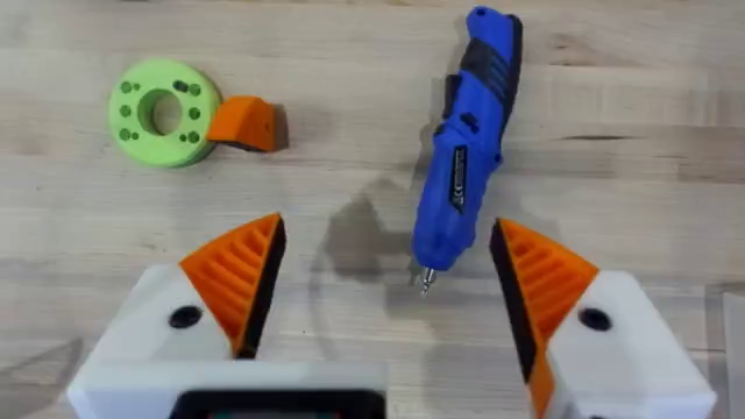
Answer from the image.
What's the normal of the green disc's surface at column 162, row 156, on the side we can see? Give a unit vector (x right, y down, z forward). (-0.06, 0.05, -1.00)
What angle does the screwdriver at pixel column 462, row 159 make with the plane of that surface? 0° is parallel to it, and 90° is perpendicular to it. 3 deg
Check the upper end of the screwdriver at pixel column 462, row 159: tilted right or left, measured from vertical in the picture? right
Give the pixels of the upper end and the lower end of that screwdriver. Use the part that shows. column 503, row 10 and column 425, row 295
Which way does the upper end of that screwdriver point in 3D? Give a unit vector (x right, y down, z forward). (0.26, -0.96, -0.01)
